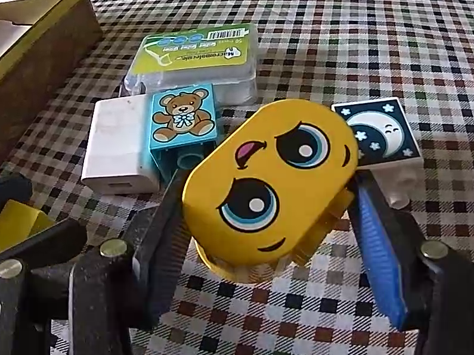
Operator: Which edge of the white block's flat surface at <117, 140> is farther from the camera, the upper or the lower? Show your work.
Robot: Normal (right, down, forward): x=-0.20, y=-0.41, z=-0.89
Result: Upper
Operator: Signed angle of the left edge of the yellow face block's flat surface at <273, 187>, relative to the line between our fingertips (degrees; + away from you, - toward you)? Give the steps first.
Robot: Normal (right, down, forward): x=-0.03, y=-0.44, z=-0.90
Line between the fingertips: x=1.00, y=0.01, z=-0.09
Result: -3
